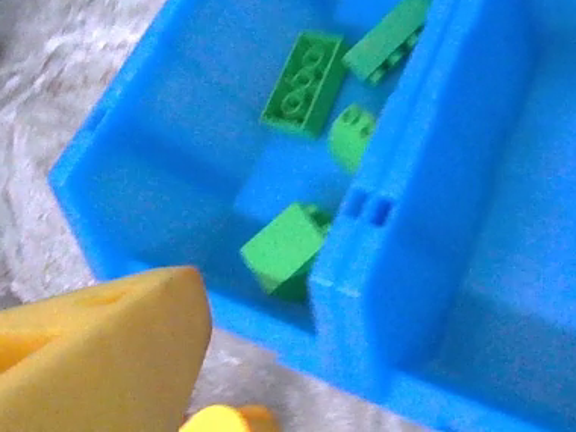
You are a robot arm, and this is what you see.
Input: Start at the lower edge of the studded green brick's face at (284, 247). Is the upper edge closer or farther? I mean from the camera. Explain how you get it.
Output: Normal (right, down, forward): (-0.46, -0.31, -0.83)
Result: Farther
